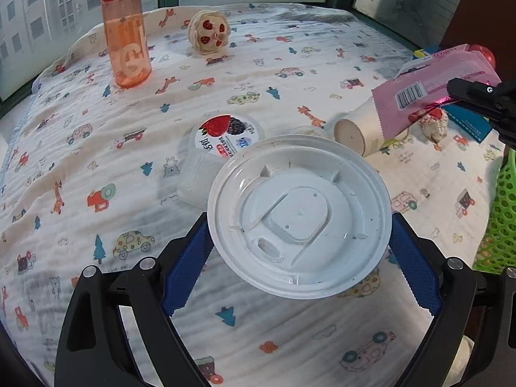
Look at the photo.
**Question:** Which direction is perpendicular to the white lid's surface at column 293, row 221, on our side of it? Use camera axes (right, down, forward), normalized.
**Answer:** [-0.05, -0.41, -0.91]

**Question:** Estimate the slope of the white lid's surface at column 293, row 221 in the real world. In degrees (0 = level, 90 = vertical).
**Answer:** 7°.

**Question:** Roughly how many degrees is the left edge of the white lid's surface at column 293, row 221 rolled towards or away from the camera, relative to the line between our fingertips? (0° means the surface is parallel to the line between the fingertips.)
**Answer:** Towards by 6°.

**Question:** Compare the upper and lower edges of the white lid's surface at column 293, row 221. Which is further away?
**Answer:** Upper.

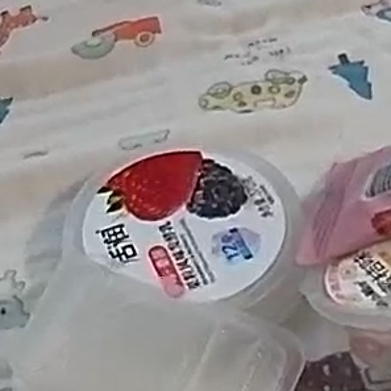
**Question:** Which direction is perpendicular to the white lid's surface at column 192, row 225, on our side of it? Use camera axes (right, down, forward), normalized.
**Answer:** [-0.05, -0.67, -0.74]

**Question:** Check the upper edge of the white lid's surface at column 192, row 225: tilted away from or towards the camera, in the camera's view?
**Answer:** Away.

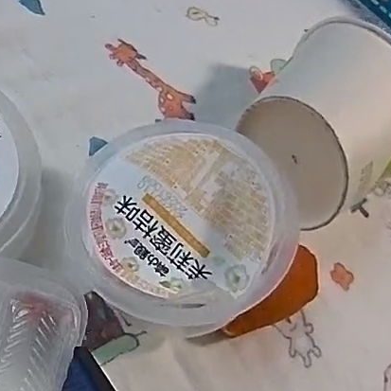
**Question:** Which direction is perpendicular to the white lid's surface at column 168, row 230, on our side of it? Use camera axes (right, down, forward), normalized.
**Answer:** [0.29, -0.48, -0.83]

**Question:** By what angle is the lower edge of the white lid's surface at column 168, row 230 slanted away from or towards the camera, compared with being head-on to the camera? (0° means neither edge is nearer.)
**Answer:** Towards by 26°.

